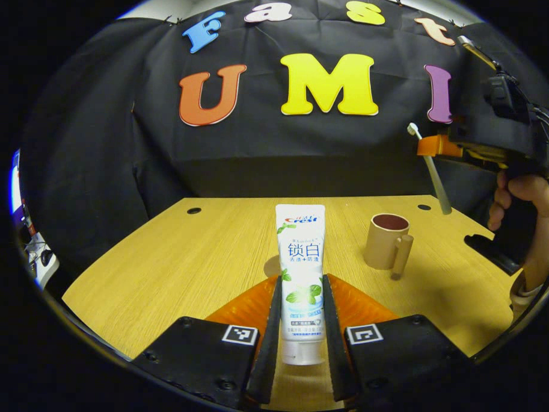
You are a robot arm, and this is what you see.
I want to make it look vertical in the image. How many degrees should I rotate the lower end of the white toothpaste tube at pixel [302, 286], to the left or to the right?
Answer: turn it 1° to the left
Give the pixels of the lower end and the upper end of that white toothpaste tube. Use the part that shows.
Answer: [303, 366] and [300, 204]
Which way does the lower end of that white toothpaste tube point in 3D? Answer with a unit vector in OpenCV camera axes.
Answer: [-0.05, 0.92, -0.39]
